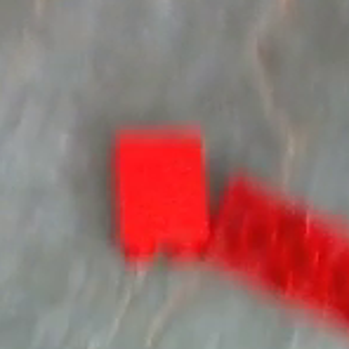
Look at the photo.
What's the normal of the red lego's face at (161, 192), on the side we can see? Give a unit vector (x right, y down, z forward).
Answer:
(0.14, -0.14, -0.98)
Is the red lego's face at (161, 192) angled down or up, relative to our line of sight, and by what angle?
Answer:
up by 7°
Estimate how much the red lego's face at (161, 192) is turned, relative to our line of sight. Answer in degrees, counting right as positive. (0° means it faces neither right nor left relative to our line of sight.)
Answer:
7
